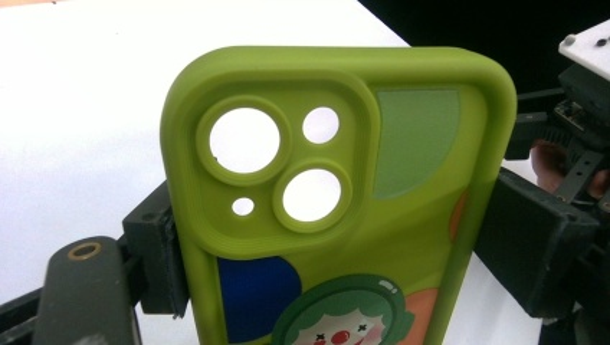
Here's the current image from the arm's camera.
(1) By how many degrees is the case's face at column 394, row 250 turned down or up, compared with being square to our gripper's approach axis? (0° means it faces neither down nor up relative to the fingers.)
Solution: 7 degrees down
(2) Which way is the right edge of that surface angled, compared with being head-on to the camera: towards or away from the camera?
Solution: away from the camera
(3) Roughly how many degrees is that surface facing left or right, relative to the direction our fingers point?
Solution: 14 degrees right
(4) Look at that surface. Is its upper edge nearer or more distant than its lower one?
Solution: nearer
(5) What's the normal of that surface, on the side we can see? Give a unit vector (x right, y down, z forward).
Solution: (0.23, 0.40, -0.89)
